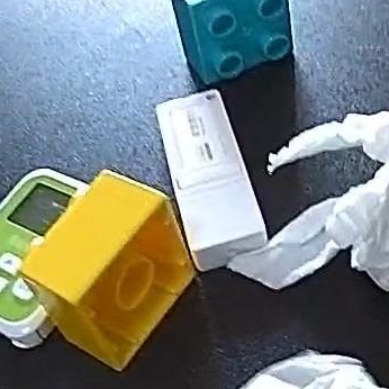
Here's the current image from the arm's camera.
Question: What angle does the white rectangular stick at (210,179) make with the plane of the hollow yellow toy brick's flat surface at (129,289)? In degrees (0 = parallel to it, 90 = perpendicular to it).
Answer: 48°

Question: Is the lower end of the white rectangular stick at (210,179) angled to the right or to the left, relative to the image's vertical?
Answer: Right

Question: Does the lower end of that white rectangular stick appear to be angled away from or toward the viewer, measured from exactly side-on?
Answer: Toward

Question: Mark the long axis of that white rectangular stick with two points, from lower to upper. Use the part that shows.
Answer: (234,264) and (187,94)

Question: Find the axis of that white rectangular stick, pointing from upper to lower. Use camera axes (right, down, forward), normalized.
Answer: [0.18, 0.71, -0.68]

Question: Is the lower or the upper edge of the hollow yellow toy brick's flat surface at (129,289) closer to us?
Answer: Upper

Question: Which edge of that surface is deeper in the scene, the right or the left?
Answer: Right

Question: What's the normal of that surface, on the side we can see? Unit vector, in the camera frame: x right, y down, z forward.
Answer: [0.77, 0.33, -0.54]

